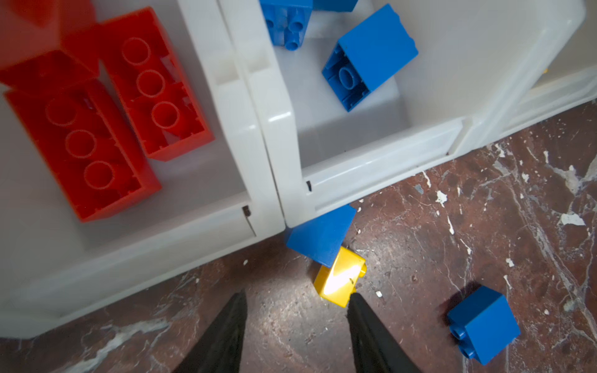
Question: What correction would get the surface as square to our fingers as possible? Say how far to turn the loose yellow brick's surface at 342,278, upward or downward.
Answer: Turn it down by 28 degrees.

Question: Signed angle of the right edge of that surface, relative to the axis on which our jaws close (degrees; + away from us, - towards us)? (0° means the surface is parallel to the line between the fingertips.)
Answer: 9

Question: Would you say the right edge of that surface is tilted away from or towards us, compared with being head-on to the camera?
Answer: Away.

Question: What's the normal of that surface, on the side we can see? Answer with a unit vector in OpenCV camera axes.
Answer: (0.18, -0.02, -0.98)

